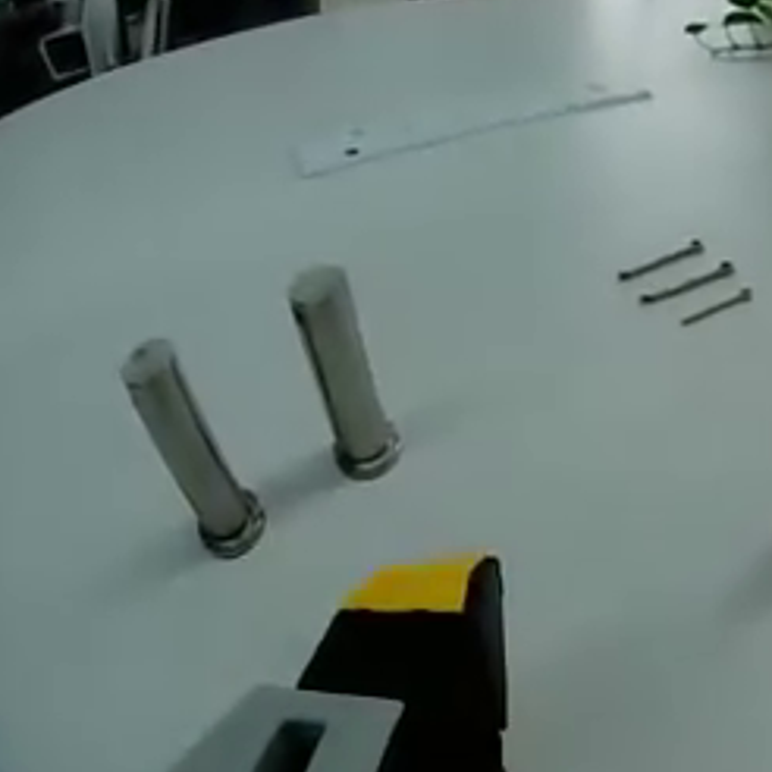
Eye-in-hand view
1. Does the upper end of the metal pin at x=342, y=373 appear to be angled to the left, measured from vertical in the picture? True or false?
True
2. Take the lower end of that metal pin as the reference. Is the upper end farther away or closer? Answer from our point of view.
Closer
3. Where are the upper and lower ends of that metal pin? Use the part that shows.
x=315, y=267 and x=377, y=476
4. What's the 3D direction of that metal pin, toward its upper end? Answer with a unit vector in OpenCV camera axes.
x=-0.21, y=-0.75, z=-0.62
